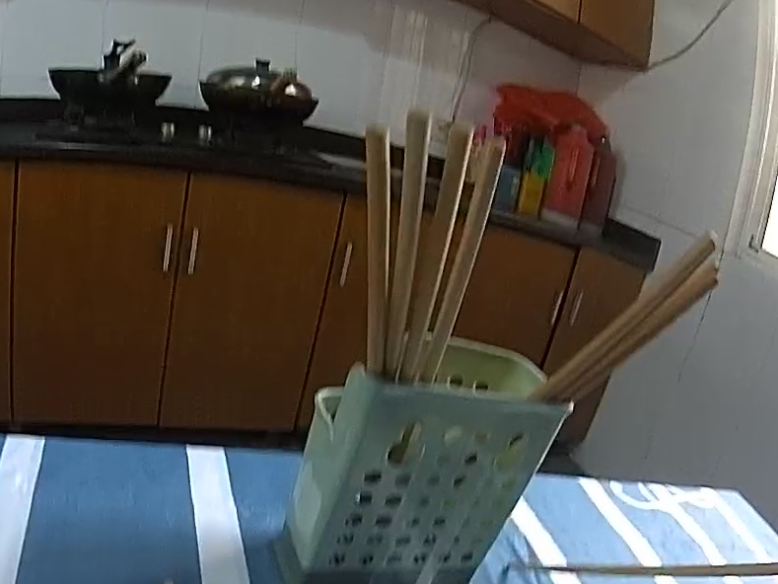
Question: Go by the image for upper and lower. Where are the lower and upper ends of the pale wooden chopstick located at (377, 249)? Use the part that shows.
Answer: (373, 373) and (375, 126)

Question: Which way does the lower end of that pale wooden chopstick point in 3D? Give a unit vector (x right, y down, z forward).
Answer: (-0.05, 0.74, 0.67)

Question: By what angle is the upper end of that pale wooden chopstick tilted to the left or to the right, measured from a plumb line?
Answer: Left by 11°.

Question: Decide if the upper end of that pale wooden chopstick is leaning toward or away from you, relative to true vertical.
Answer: Toward.

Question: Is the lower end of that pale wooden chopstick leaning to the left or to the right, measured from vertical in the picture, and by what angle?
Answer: 0°.

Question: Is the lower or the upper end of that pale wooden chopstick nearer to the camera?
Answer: Upper.

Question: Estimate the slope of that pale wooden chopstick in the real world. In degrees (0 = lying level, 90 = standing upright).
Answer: 59°.

